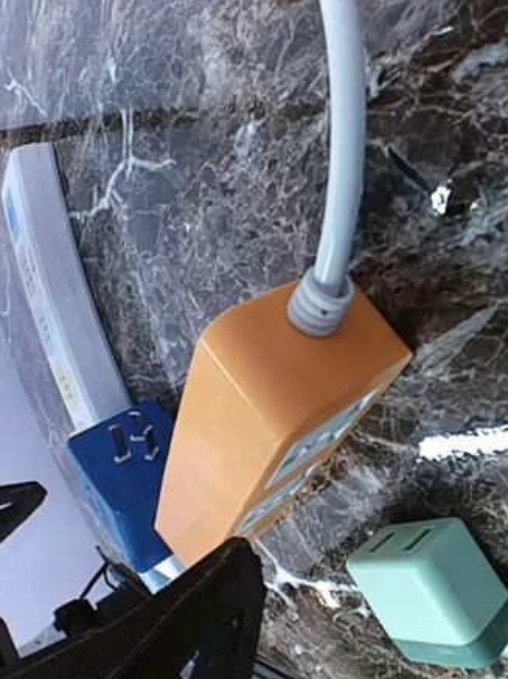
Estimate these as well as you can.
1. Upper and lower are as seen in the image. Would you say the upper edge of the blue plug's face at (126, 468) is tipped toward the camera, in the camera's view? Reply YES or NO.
NO
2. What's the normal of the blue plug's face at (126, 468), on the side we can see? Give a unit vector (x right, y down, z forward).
(0.05, -0.78, -0.62)
